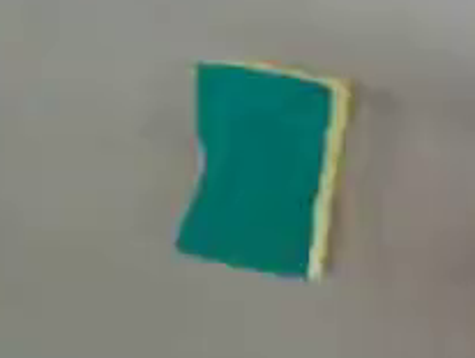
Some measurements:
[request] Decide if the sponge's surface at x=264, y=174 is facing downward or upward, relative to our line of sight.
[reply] Down
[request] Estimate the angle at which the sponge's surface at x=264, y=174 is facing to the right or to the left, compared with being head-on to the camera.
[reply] Left by 24°
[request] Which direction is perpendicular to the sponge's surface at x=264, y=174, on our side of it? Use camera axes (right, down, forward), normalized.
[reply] x=-0.43, y=0.16, z=-0.89
